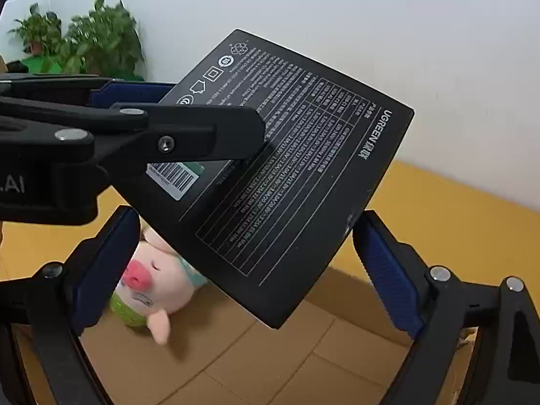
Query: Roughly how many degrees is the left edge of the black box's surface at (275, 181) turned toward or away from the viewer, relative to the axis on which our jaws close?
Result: 9 degrees away
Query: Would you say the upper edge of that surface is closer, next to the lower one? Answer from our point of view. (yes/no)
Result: no
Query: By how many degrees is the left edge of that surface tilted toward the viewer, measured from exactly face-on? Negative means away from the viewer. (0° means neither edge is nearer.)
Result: -4
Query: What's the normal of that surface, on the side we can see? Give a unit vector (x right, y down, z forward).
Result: x=-0.08, y=-0.24, z=-0.97
